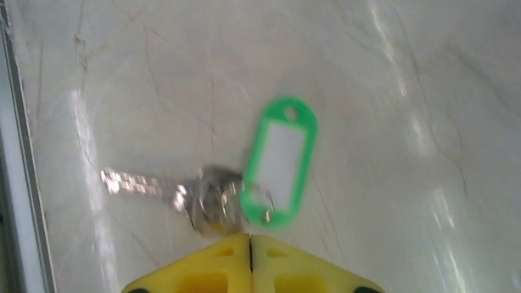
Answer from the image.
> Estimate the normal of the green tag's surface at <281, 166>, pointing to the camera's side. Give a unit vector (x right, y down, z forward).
(0.13, -0.10, -0.99)
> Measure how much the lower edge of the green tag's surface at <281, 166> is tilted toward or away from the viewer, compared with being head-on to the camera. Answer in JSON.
{"direction": "toward", "degrees": 2}
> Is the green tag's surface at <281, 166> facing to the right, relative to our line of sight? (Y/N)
Y
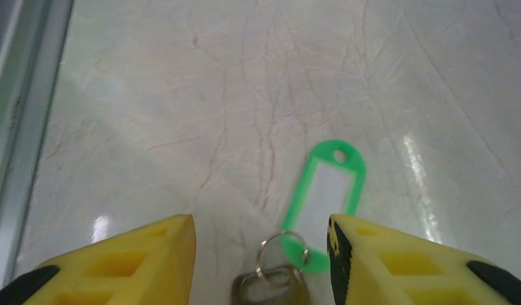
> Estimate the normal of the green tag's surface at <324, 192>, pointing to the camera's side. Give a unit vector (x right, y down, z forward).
(0.10, -0.29, -0.95)
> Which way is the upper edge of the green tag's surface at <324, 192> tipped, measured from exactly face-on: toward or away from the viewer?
Away.
